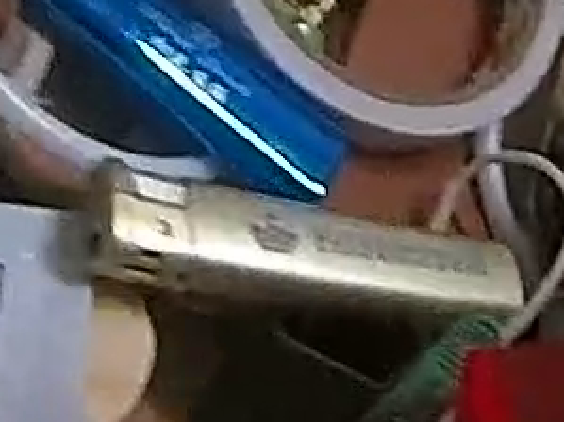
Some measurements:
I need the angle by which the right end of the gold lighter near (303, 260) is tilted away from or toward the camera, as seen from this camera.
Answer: Away from the camera by 32°.
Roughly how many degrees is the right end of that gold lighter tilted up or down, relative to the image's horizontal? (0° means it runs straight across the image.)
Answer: Down by 9°.
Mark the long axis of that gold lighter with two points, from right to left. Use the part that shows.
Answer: (525, 288) and (82, 216)
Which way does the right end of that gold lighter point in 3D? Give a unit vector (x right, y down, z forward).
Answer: x=0.85, y=0.18, z=0.49
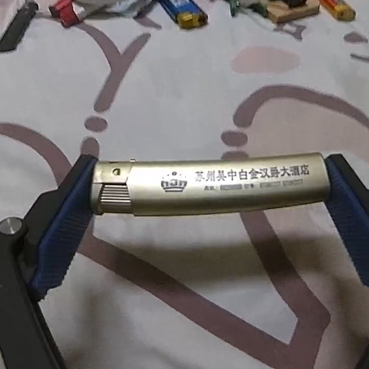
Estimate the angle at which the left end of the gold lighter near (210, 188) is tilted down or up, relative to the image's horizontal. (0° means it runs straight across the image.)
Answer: Down by 3°.
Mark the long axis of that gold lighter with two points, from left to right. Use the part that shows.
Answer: (90, 188) and (330, 176)
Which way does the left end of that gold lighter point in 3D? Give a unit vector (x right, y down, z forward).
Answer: x=-1.00, y=0.04, z=0.05
